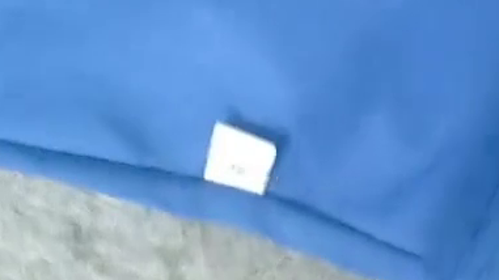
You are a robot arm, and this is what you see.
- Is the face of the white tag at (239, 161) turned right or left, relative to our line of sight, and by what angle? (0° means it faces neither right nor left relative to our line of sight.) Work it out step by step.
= Normal (right, down, forward): (-0.32, 0.41, -0.85)
Result: Left by 22 degrees
